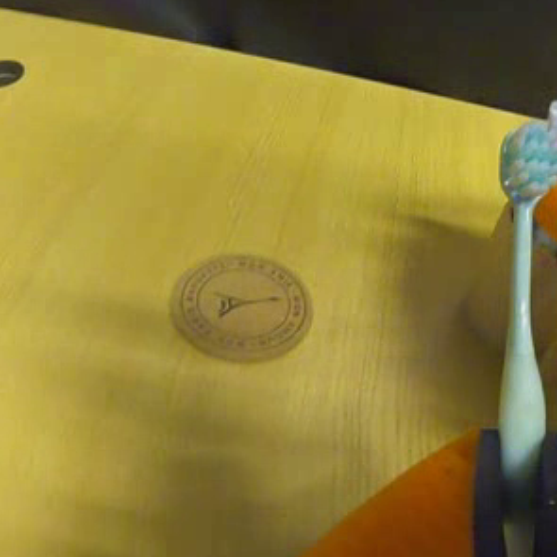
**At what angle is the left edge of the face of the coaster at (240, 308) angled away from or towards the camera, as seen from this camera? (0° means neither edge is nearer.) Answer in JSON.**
{"direction": "towards", "degrees": 2}

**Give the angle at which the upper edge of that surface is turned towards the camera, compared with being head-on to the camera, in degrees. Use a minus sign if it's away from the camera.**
-37

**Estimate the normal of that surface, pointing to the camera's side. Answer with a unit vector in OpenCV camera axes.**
(0.08, -0.65, -0.76)

